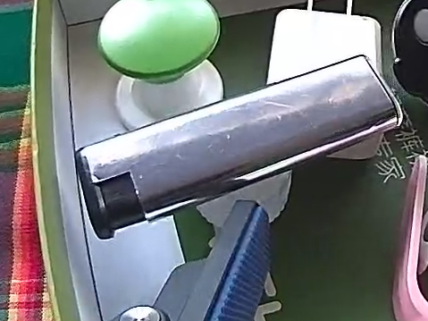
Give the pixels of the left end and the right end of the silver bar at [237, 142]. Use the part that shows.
[83, 200] and [391, 83]
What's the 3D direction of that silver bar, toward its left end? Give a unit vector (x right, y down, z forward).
x=-0.93, y=0.35, z=-0.12
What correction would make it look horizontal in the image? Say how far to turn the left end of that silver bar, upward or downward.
Turn it up by 21 deg
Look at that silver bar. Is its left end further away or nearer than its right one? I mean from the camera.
Nearer
